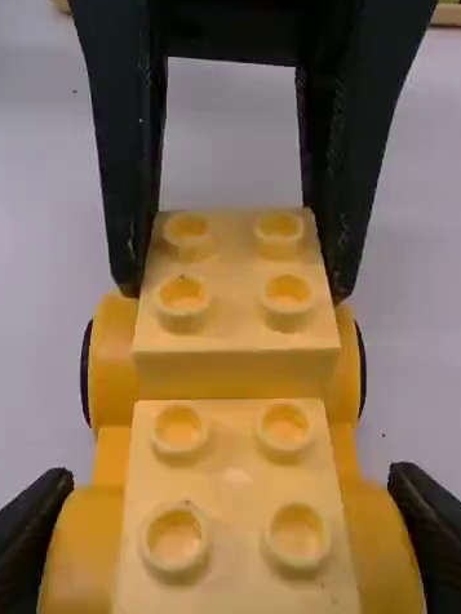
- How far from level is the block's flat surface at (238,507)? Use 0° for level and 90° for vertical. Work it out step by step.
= Normal (right, down, forward): x=-0.02, y=-0.70, z=-0.71
Up: x=0.00, y=-0.71, z=-0.71
Result: 2°
